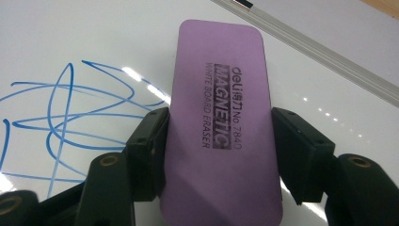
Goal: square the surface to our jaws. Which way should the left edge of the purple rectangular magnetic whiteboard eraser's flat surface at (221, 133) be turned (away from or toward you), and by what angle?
turn it 3 deg away from me

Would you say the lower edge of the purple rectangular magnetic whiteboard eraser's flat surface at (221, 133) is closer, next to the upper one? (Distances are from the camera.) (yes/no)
yes

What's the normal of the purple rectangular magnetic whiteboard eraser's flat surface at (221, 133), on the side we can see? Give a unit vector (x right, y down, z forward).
x=0.06, y=-0.30, z=-0.95

